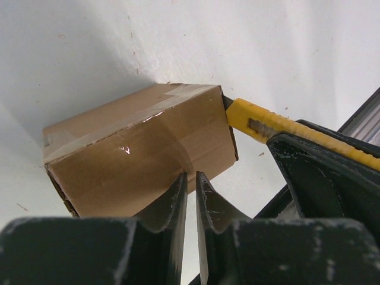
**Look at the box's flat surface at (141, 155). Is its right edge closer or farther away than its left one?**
farther away

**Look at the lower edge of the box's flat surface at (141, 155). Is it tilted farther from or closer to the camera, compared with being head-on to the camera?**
farther from the camera

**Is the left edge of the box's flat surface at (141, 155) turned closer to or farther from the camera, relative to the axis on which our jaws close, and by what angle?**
closer to the camera by 32 degrees

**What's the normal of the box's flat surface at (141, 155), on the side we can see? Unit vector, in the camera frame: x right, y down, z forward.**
[0.52, 0.19, -0.83]

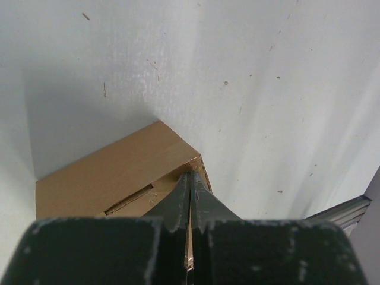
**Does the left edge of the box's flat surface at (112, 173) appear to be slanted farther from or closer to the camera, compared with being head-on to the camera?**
farther from the camera

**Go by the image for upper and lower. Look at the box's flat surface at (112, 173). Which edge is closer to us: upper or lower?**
the lower edge

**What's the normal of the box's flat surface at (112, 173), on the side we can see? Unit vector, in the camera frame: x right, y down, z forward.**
[-0.21, -0.79, -0.57]

